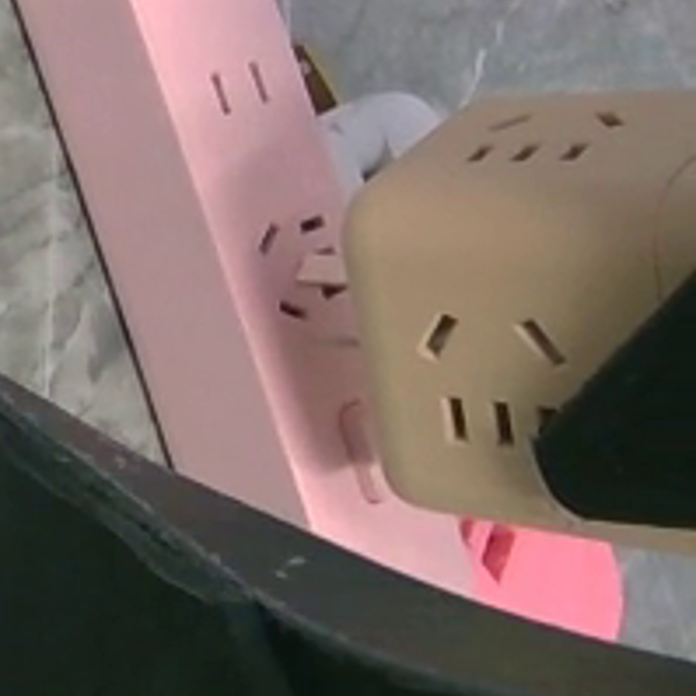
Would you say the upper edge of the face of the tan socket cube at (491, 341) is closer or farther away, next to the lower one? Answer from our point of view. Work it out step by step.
Normal (right, down, forward): [-0.46, 0.37, -0.81]
Result: Closer
